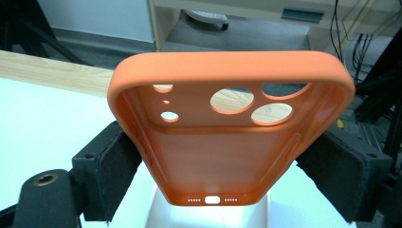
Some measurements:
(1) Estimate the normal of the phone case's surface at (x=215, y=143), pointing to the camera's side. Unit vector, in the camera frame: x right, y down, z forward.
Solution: x=-0.01, y=0.77, z=-0.64
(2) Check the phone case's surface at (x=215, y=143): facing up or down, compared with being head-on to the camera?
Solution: Down.
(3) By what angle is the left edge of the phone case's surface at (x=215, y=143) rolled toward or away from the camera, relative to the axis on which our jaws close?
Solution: Away by 1 deg.
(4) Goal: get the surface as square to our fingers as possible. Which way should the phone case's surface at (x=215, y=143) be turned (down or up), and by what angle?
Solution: Turn it up by 32 deg.
